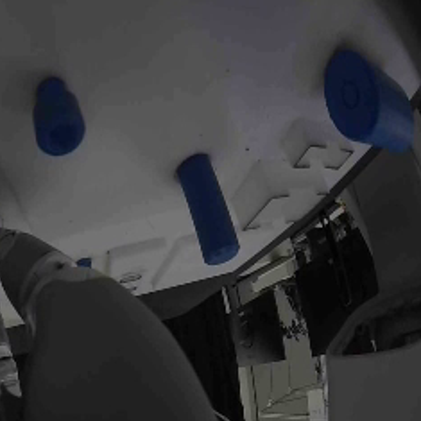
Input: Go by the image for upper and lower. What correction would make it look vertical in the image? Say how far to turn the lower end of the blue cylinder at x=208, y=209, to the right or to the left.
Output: turn it to the left by 18 deg
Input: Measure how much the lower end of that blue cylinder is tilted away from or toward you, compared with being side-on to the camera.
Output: toward me by 20 deg
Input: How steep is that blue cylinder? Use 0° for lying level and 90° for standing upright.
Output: 90 deg
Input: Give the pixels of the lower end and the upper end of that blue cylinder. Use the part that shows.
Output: x=224, y=262 and x=189, y=157
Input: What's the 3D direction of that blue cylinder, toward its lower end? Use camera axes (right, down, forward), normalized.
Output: x=0.35, y=0.88, z=-0.33
